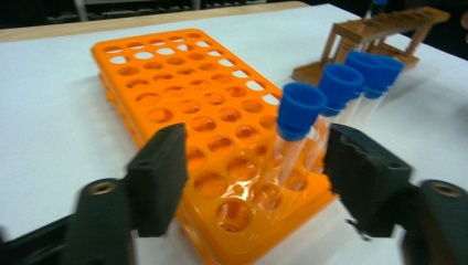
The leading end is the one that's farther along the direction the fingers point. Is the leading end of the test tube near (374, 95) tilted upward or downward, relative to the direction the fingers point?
down

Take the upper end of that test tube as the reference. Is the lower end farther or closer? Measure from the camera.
farther

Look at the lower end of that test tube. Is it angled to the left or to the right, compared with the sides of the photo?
left

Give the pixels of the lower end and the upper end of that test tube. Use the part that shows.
(354, 127) and (397, 59)

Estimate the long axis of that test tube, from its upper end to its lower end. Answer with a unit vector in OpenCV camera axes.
x=-0.04, y=0.65, z=0.76

